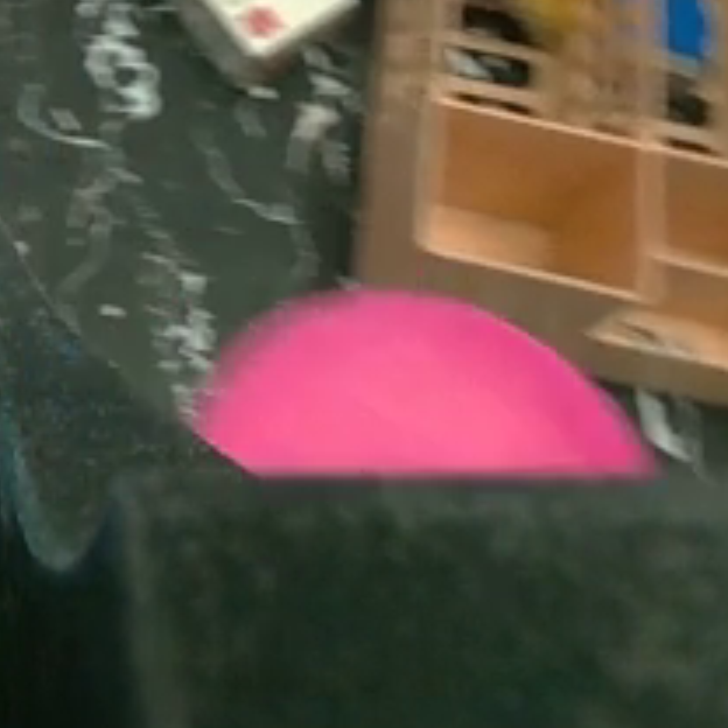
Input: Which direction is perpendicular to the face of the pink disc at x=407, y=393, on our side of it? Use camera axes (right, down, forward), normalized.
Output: x=0.24, y=-0.26, z=-0.94
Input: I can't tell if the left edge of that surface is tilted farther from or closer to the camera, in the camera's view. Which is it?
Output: closer
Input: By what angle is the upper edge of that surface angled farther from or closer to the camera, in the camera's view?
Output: 14 deg farther
